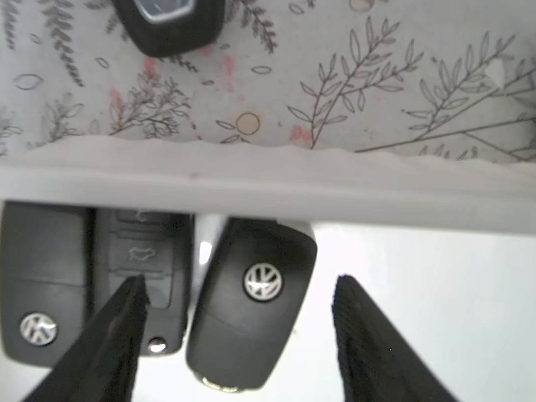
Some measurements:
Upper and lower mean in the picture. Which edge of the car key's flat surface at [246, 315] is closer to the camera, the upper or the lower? Upper.
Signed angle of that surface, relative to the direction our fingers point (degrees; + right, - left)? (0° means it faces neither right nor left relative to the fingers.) -2
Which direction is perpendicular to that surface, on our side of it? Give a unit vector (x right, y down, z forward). (0.04, 0.44, -0.90)
